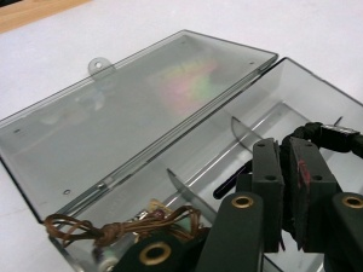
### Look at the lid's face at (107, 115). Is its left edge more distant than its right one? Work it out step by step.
Normal (right, down, forward): [-0.12, -0.57, -0.81]
Result: Yes.

